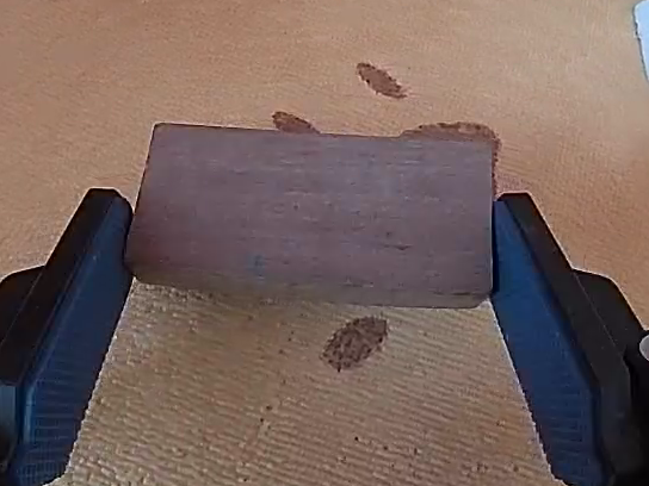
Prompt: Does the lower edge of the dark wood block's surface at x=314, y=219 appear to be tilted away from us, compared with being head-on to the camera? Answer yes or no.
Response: No.

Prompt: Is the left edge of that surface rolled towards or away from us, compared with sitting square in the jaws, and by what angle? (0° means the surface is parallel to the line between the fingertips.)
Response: 3 degrees away from us.

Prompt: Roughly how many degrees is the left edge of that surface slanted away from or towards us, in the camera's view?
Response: 2 degrees away from us.

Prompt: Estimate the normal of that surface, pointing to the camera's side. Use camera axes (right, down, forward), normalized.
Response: (-0.01, -0.33, -0.94)

